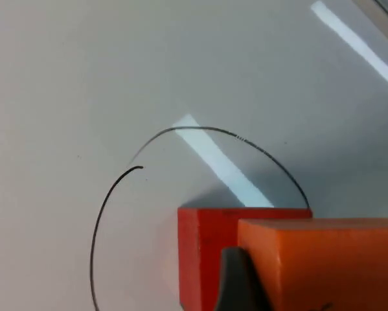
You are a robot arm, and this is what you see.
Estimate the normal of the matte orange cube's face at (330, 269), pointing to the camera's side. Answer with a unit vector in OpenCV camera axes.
(-0.09, -0.23, -0.97)

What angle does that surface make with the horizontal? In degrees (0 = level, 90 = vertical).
17 deg

